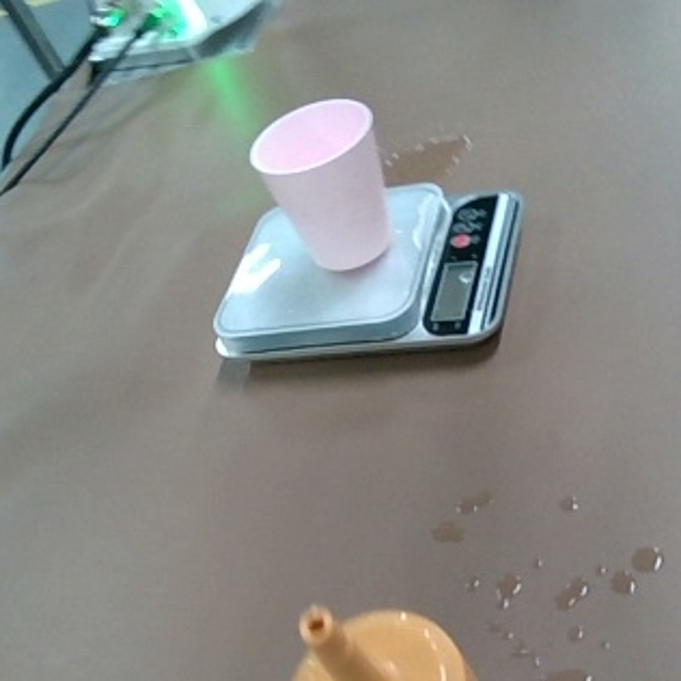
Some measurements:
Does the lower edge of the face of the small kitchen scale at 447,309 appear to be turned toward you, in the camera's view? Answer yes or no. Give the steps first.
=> Normal (right, down, forward): (-0.25, -0.72, -0.65)
Result: Yes
